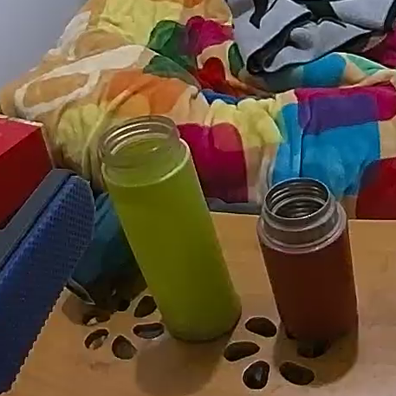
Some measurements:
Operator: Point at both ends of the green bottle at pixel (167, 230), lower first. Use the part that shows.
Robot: (211, 338) and (129, 119)
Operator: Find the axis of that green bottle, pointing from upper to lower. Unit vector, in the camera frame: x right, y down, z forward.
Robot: [0.24, 0.80, 0.55]
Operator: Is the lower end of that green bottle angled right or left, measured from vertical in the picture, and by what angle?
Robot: Right by 21 degrees
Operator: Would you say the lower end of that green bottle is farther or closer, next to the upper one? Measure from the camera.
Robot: Farther
